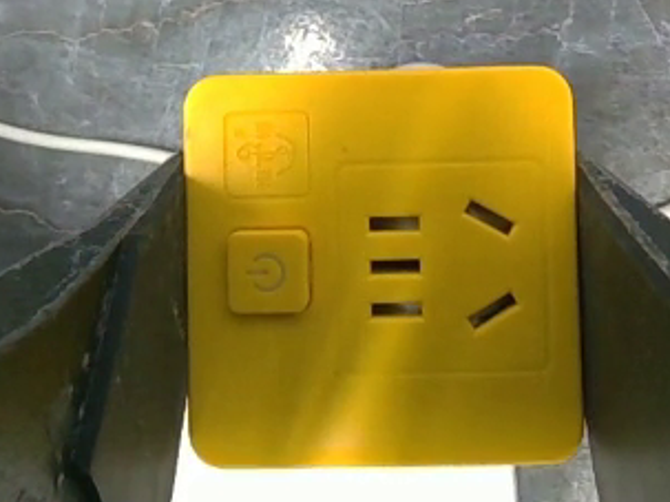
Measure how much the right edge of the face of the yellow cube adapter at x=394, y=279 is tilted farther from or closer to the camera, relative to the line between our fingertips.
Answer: 2° closer
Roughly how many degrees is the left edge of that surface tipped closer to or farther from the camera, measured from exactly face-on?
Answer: 2° farther
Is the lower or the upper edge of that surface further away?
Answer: Lower
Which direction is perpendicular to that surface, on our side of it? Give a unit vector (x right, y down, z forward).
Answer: [-0.10, 0.12, -0.99]
